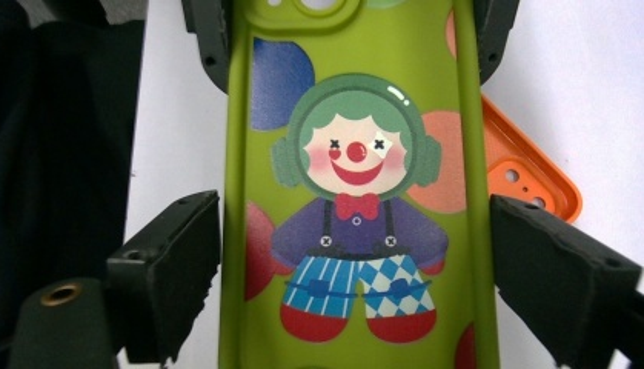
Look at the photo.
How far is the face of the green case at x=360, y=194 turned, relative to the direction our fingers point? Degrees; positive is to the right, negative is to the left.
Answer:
-3
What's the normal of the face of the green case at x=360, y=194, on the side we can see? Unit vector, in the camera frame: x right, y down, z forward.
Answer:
x=-0.02, y=-0.14, z=-0.99
